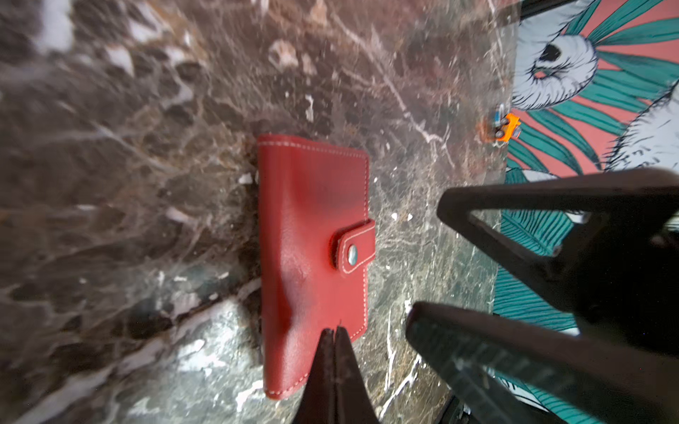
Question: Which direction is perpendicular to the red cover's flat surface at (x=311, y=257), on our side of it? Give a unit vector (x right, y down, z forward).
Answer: [0.76, 0.09, -0.65]

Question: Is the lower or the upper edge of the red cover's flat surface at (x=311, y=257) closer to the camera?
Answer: the upper edge

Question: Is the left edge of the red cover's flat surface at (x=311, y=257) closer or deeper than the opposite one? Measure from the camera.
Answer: closer

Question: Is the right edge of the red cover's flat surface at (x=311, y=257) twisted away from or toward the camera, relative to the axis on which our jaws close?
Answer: away from the camera

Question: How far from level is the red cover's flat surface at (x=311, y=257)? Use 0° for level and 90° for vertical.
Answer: 2°

